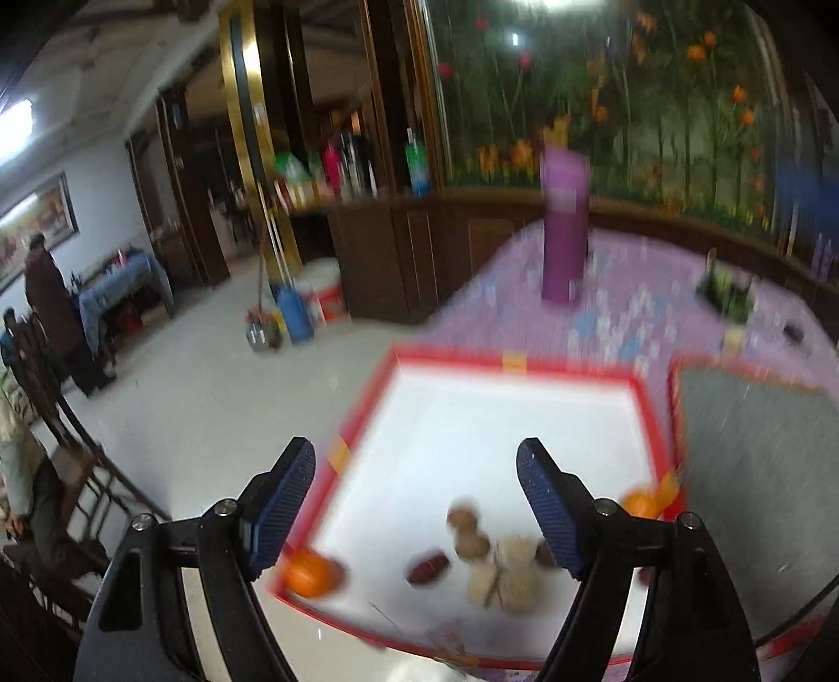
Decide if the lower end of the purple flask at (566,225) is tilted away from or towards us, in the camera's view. Away
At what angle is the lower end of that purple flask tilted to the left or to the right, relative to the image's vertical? 1 degree left
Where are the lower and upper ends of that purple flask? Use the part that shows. (561,305) and (565,147)
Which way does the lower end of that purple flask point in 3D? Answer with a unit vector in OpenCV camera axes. [0.14, 0.81, 0.57]
